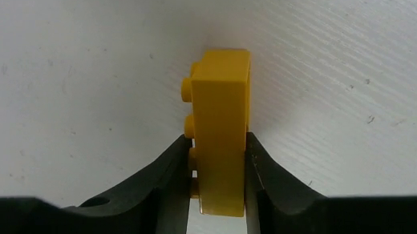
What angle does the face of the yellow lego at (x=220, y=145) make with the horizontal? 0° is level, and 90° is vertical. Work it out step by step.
Normal (right, down, forward): [-0.14, 0.50, -0.85]
Up: [-0.16, 0.48, -0.86]
Result: 2°

